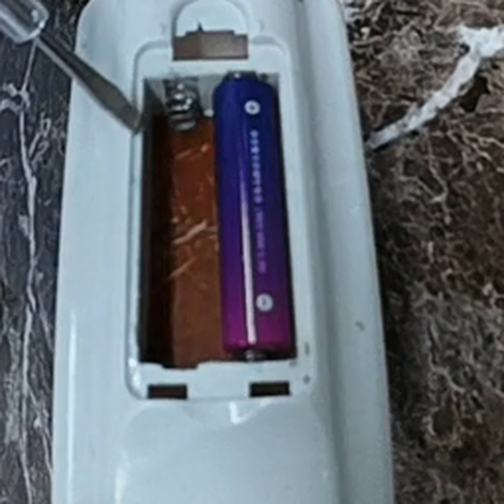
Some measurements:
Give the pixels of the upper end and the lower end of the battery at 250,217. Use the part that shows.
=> 244,75 and 255,359
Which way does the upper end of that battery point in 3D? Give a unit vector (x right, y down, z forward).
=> [-0.04, -0.96, 0.28]
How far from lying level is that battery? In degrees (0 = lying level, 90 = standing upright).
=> 8 degrees.
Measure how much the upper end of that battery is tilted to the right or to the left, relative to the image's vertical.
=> Left by 2 degrees.
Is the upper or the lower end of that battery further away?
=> Upper.
